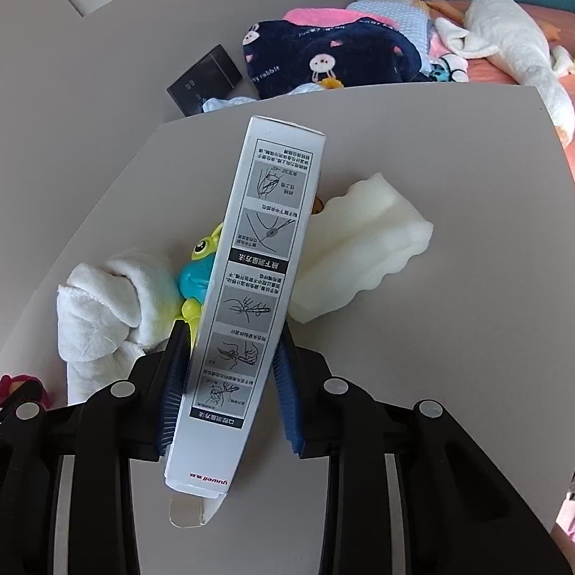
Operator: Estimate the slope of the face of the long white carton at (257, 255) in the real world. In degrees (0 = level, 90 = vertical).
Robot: 48 deg.
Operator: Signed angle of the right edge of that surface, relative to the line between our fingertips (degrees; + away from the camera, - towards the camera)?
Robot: -4
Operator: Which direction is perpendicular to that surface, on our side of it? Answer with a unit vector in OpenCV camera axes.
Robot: x=0.10, y=0.17, z=-0.98
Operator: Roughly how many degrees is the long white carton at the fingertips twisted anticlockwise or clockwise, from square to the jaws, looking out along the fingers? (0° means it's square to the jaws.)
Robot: Clockwise by 14 deg.
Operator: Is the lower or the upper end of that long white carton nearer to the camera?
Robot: Upper.
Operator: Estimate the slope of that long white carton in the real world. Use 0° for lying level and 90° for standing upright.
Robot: 28 deg.
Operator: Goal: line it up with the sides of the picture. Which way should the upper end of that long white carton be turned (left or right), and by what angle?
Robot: Turn it left by 15 deg.
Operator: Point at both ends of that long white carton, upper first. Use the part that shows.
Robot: (289, 122) and (190, 494)
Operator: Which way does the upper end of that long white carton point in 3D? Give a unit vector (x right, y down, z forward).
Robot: x=0.25, y=-0.96, z=-0.11
